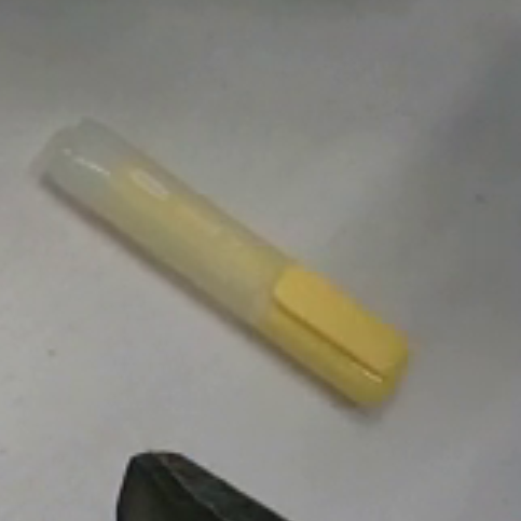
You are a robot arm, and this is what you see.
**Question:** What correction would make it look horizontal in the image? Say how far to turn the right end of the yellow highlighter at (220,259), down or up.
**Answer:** Turn it 35° up.

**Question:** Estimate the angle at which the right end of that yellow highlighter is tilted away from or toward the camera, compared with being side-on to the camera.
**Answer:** 1° away.

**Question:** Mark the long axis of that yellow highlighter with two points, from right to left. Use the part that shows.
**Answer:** (400,385) and (51,141)

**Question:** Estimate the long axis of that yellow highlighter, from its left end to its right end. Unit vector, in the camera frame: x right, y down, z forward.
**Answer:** x=0.81, y=0.59, z=0.05

